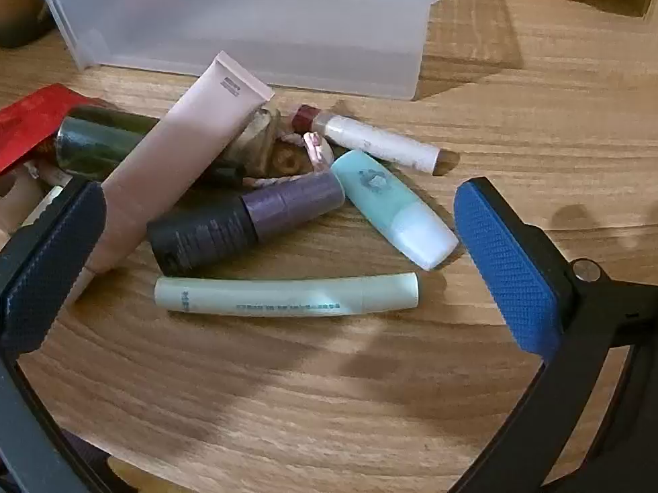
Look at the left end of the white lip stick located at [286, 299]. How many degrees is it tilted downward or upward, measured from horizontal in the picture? 0 deg.
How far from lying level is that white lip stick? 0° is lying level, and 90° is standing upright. 0 deg.
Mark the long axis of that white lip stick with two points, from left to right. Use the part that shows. [154, 291] and [418, 290]
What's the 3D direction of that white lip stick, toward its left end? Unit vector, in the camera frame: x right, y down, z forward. (-1.00, 0.04, 0.01)
